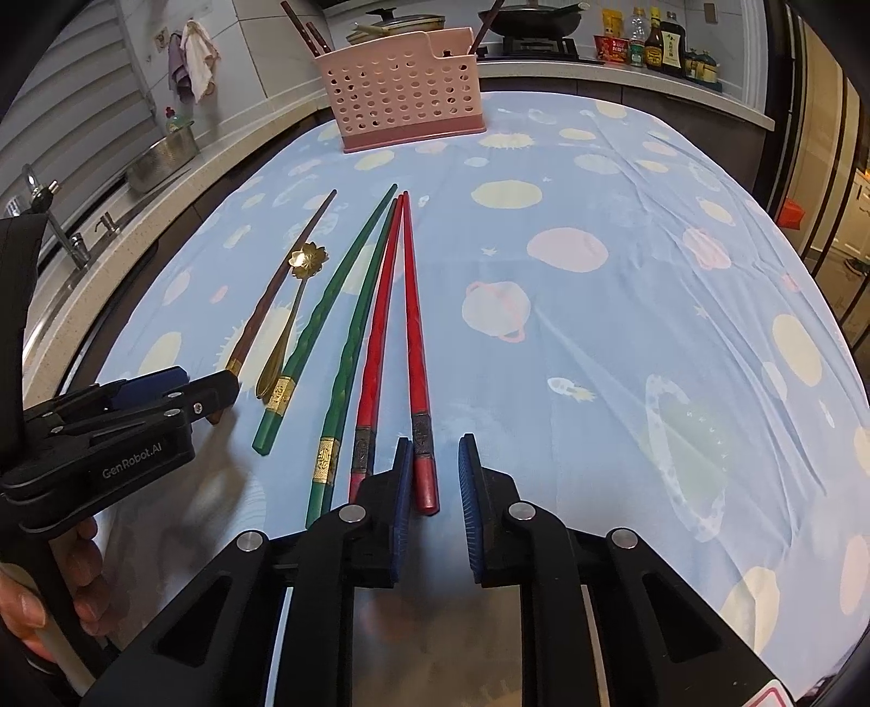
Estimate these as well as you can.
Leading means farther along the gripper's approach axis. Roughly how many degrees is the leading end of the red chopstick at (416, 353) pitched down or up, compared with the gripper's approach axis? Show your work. Ends: upper (405, 191); lower (429, 515)
Axis, lower to upper (right, down, forward): [-0.09, -0.79, 0.61]
Fingers: [0.00, -0.22, 0.98]
Result: 39° up
